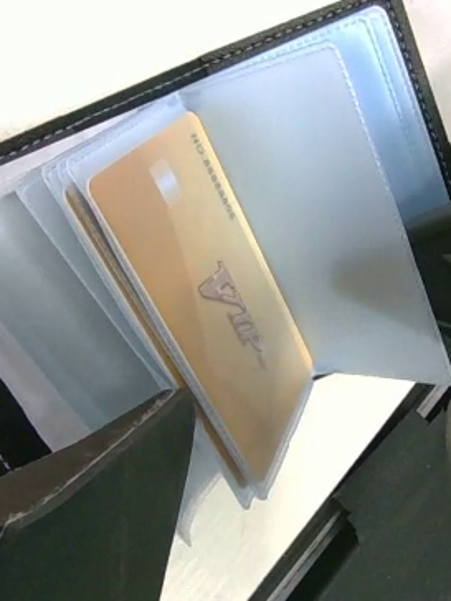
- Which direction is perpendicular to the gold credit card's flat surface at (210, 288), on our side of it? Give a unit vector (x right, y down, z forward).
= [0.76, -0.14, -0.64]
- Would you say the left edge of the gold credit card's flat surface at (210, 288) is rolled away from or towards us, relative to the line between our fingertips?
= towards
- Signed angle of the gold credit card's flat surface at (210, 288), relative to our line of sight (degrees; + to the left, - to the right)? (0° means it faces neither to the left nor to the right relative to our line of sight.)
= -49
